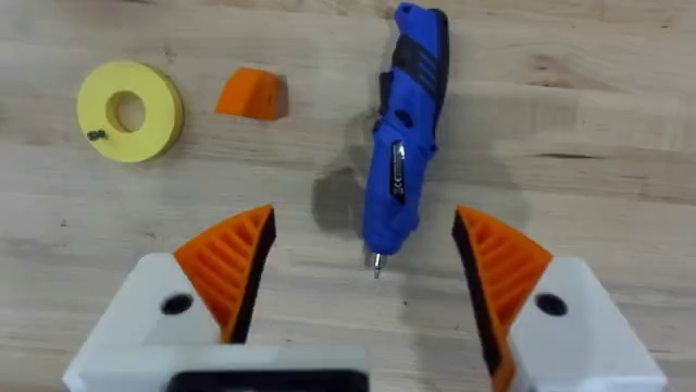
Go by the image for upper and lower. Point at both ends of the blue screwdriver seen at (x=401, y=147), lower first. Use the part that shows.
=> (x=377, y=278) and (x=427, y=5)
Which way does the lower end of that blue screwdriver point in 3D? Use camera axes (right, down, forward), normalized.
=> x=-0.17, y=0.98, z=0.11
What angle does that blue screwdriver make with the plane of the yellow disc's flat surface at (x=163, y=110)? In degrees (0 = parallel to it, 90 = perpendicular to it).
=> 4 degrees
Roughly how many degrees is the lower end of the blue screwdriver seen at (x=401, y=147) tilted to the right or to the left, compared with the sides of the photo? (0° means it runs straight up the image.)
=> left by 10 degrees
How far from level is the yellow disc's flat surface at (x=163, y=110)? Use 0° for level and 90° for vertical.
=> 1 degree
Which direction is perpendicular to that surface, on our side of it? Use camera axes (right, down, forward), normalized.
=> x=-0.06, y=0.16, z=-0.99
